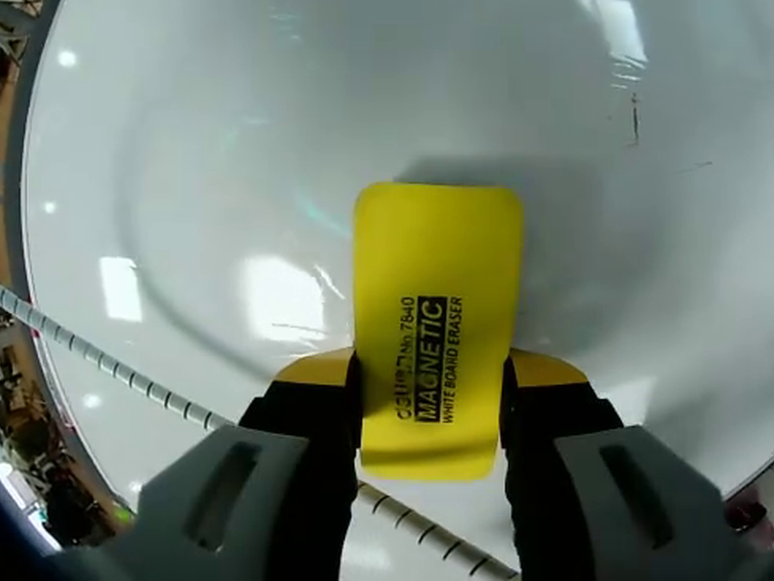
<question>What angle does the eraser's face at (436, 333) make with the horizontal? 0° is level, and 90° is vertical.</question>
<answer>3°.</answer>
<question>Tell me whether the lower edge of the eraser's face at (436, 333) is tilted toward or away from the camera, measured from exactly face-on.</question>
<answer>Away.</answer>
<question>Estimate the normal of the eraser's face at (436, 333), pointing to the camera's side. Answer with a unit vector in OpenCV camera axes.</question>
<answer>x=-0.13, y=0.20, z=-0.97</answer>
